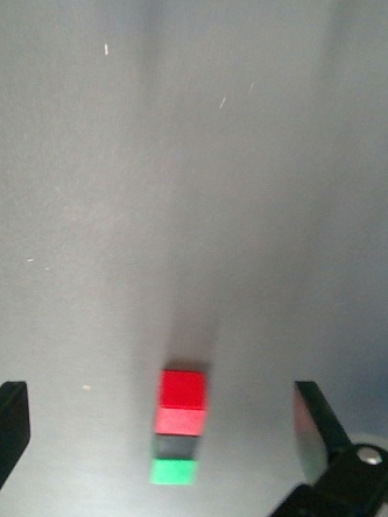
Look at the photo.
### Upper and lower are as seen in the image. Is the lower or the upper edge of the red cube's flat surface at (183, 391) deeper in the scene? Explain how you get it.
Normal (right, down, forward): [0.16, -0.72, -0.68]
Result: Upper.

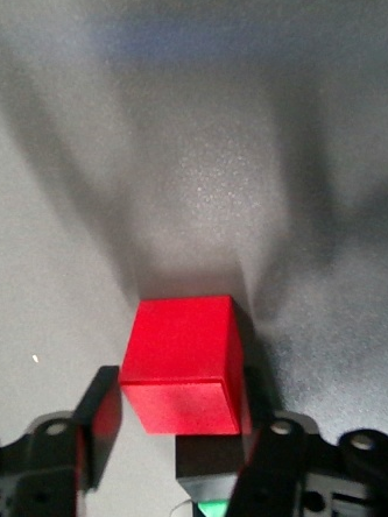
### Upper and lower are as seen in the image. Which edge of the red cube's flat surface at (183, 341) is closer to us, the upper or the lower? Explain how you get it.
Normal (right, down, forward): [-0.19, -0.70, -0.69]
Result: Lower.

